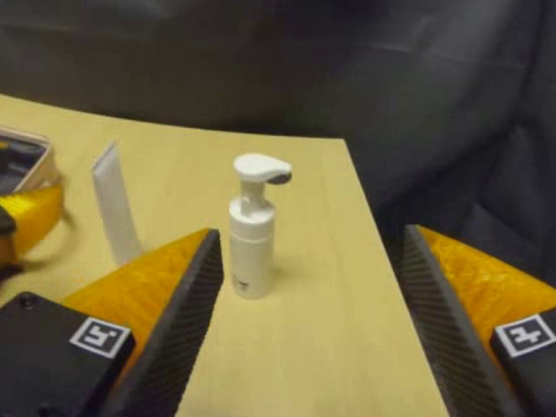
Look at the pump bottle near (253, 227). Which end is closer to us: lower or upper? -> Upper.
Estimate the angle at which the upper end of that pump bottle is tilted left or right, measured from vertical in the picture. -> 2° right.
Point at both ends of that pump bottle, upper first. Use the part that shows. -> (256, 155) and (251, 298)
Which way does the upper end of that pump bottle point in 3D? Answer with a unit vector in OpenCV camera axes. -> x=0.06, y=-0.82, z=-0.57
